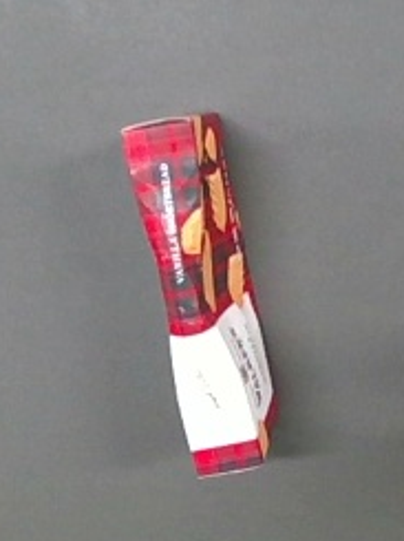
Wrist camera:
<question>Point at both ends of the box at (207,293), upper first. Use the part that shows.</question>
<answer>(174,116) and (240,470)</answer>
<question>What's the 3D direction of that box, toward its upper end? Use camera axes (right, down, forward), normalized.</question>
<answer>(-0.18, -0.97, -0.17)</answer>
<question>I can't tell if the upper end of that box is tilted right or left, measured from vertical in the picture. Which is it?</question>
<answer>Left.</answer>
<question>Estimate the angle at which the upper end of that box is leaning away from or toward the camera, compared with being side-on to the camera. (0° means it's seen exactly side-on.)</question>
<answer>Toward the camera by 12°.</answer>
